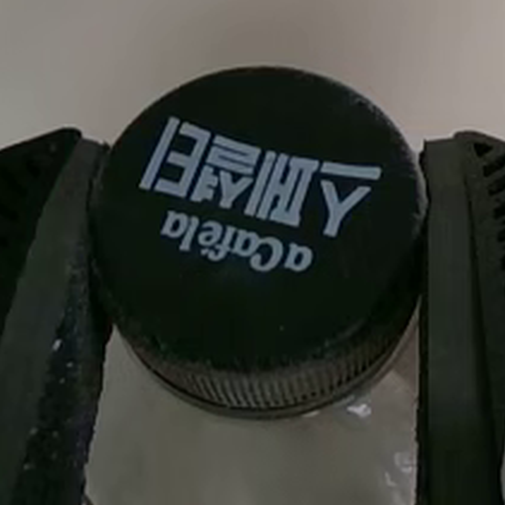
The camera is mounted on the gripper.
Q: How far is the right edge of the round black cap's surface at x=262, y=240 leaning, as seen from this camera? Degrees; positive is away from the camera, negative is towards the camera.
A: -6
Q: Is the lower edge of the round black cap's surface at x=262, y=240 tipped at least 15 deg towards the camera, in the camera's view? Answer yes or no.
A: yes
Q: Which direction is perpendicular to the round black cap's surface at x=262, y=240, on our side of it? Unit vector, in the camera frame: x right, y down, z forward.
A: x=-0.11, y=-0.40, z=-0.91
